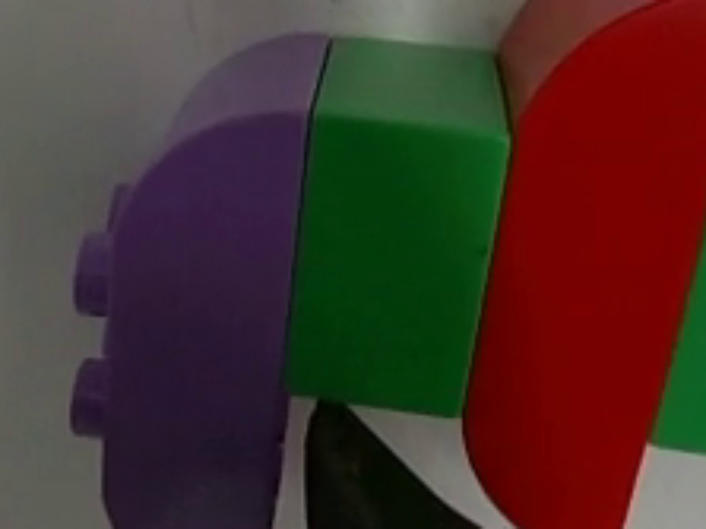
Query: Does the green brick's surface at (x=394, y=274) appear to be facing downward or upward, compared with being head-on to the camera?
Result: Downward
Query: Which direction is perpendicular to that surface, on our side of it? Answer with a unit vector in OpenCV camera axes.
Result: x=-0.10, y=0.39, z=-0.92
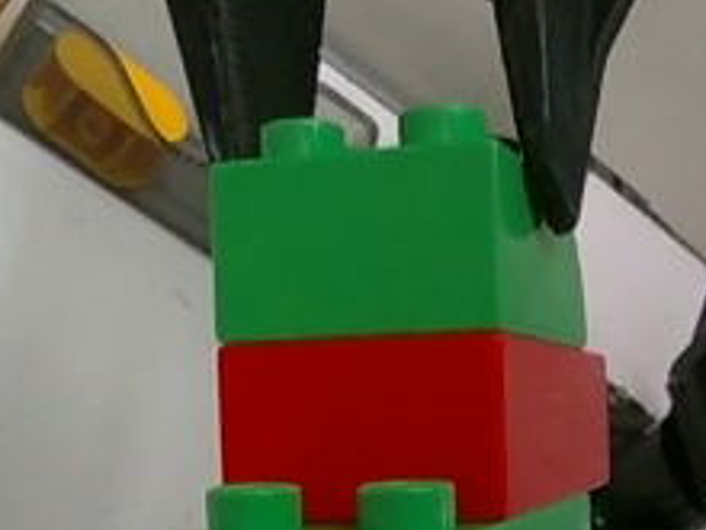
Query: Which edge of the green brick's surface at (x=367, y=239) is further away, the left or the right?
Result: The left edge
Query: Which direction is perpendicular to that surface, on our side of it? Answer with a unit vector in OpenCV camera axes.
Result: x=-0.31, y=-0.19, z=-0.93
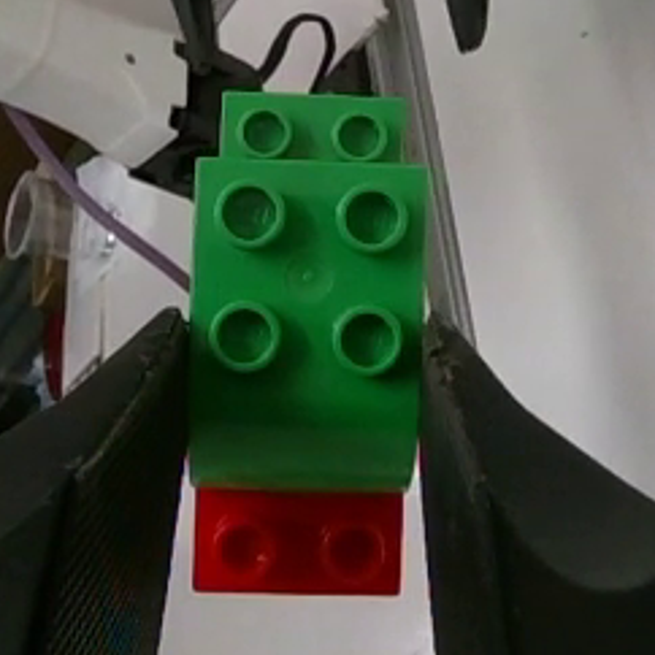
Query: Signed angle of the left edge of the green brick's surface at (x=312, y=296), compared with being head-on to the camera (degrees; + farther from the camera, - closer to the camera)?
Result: -2
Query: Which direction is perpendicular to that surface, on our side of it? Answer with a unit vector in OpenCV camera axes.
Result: x=0.05, y=0.01, z=-1.00
